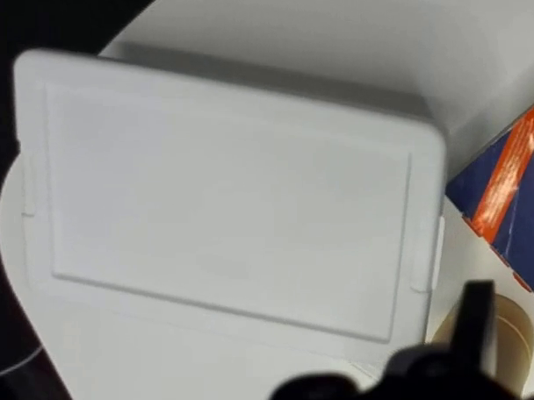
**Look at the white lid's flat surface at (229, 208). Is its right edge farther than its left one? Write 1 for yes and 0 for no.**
0

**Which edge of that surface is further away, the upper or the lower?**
The lower edge.

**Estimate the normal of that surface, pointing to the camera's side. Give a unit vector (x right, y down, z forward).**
(-0.48, 0.24, -0.84)

